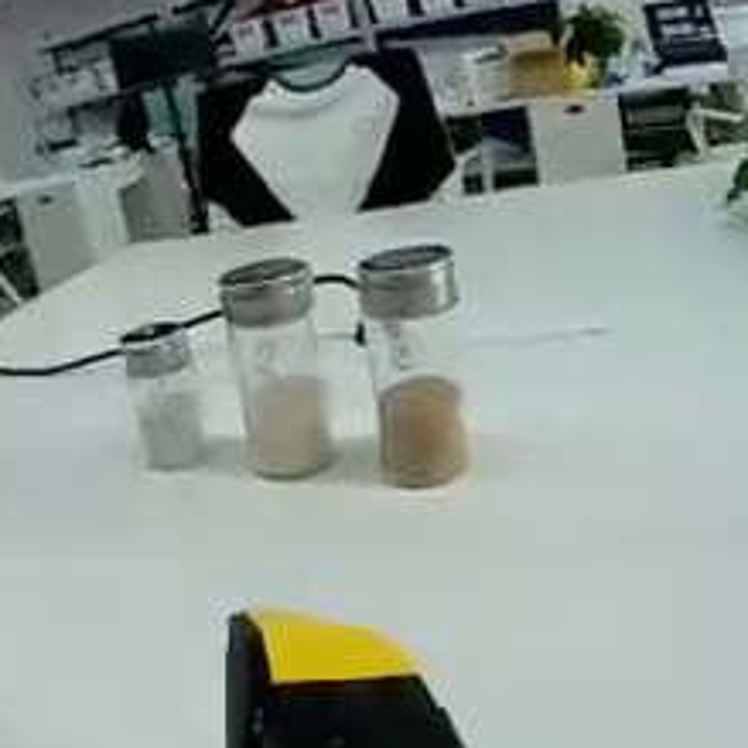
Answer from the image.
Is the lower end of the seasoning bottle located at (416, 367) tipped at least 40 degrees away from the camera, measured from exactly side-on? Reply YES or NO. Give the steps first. Ends: lower (422, 487); upper (402, 248)
Axis, upper to lower (right, down, forward): [0.11, 0.92, 0.38]
Result: NO
